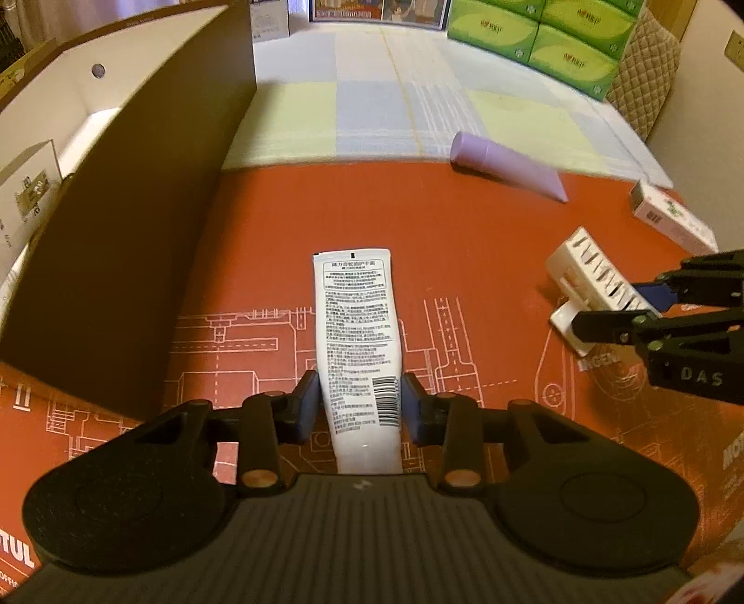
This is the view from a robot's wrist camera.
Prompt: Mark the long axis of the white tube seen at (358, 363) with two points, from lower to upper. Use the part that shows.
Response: (369, 476) and (347, 250)

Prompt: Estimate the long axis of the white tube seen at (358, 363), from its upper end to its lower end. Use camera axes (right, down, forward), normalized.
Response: x=0.11, y=0.87, z=-0.48

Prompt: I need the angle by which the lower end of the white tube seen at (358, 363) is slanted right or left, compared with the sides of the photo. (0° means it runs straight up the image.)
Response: Right by 5°.

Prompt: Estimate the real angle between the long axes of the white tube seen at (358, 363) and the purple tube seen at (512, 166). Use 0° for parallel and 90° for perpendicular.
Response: 77°.

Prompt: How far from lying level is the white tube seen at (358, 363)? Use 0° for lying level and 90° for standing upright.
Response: 3°.

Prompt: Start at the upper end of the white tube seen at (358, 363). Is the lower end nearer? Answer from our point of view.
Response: Yes.

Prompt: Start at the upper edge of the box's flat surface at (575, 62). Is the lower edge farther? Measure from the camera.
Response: Yes.

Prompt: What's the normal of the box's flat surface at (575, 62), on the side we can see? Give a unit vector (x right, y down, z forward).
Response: x=-0.43, y=0.79, z=-0.43

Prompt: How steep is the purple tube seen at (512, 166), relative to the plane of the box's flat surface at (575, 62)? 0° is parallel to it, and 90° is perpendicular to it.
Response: 18°.

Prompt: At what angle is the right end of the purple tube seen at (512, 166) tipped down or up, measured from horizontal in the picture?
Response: Down by 22°.

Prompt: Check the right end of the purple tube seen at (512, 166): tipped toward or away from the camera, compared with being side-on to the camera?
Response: Away from the camera.

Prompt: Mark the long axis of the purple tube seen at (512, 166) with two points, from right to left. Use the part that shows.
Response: (570, 192) and (452, 143)

